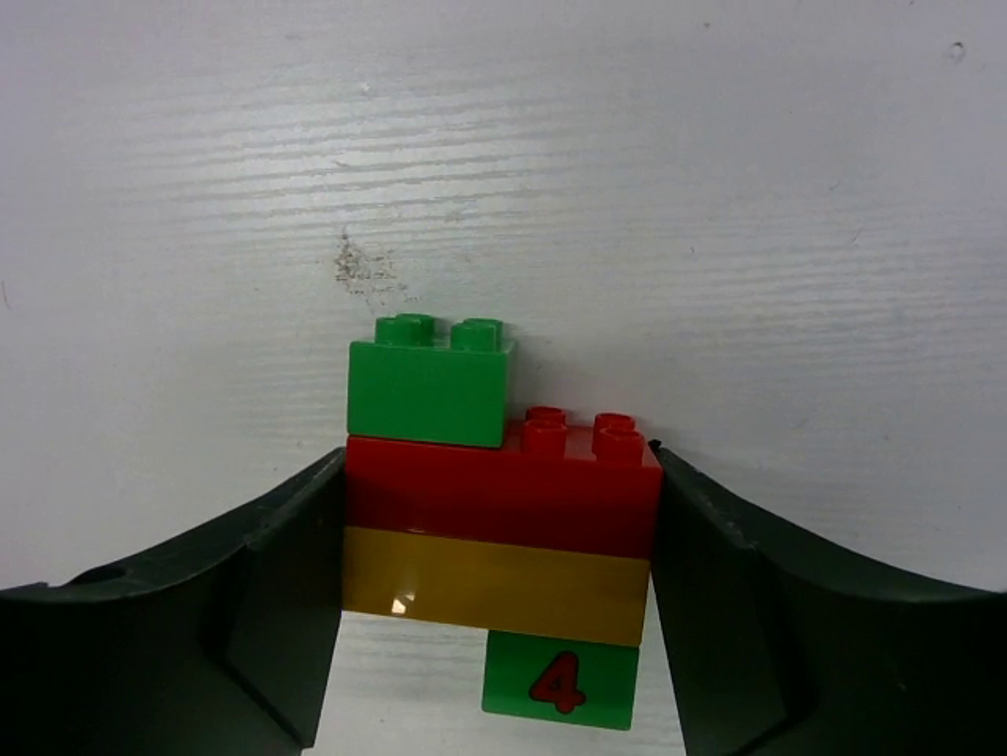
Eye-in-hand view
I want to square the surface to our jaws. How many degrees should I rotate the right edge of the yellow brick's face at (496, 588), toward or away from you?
turn it 4° away from me
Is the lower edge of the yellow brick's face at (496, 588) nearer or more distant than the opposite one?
more distant
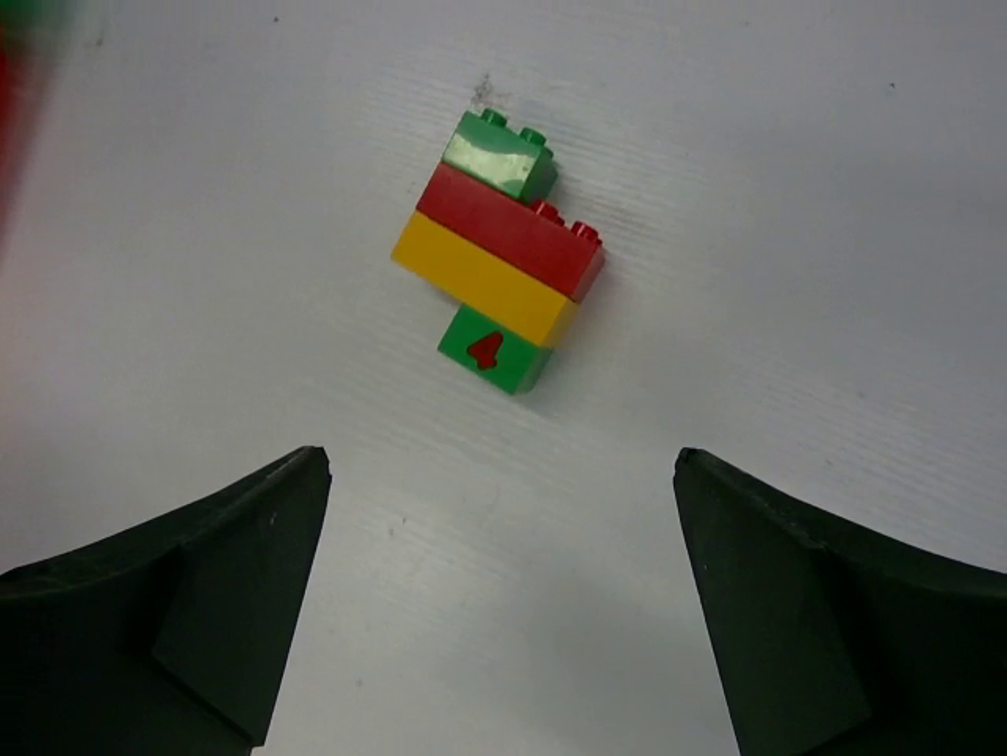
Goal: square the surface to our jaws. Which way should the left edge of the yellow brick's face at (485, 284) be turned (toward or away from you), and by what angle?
turn it 13° toward me
